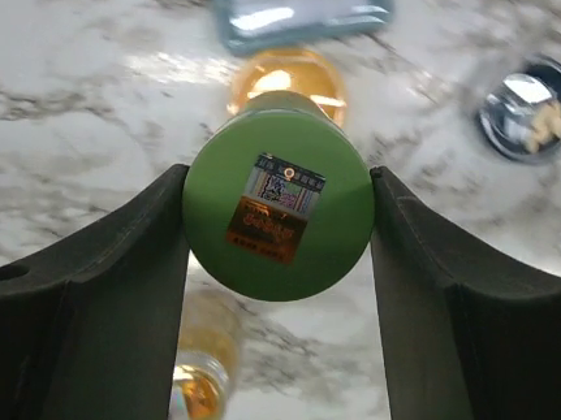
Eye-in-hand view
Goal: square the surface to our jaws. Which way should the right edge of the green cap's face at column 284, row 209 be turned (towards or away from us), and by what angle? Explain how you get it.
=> Normal (right, down, forward): [0.02, 0.28, -0.96]
Line between the fingertips: [1.00, 0.00, -0.05]
Result: turn it 4° towards us
